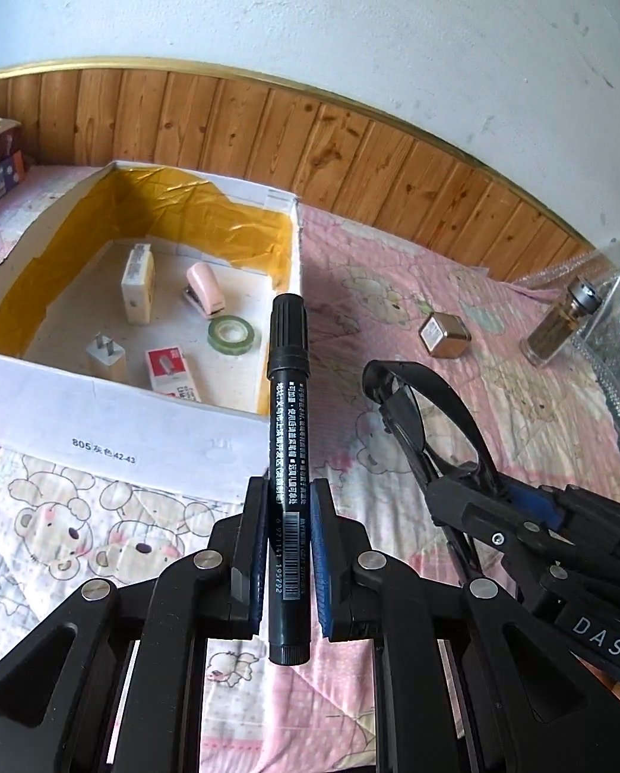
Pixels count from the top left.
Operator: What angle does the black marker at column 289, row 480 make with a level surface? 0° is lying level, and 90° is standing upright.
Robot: 15°
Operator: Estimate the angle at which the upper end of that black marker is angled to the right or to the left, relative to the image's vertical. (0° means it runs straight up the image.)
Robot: 0°
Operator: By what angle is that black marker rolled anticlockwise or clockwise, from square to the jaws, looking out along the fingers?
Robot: 0°
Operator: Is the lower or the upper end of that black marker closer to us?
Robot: the lower end
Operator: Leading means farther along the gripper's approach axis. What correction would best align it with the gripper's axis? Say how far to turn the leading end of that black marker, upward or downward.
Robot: turn it downward by 53°
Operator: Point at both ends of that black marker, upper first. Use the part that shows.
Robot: column 288, row 294 and column 289, row 665
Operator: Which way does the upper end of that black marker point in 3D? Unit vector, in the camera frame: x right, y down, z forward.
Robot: (-0.03, -0.92, 0.39)
